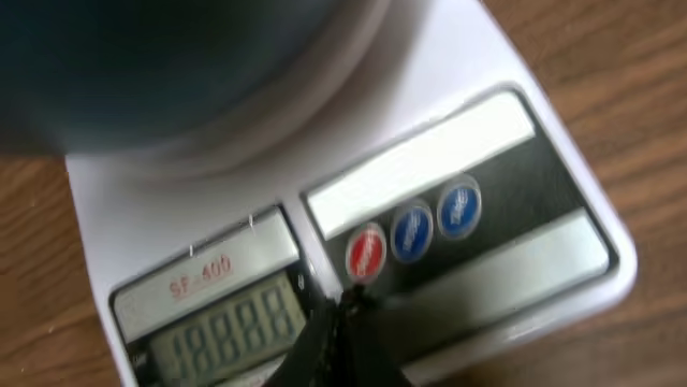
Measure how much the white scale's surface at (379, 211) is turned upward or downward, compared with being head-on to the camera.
3° upward
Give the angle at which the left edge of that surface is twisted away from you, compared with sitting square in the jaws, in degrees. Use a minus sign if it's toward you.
12
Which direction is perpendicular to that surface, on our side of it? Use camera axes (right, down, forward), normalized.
x=-0.20, y=-0.10, z=-0.97
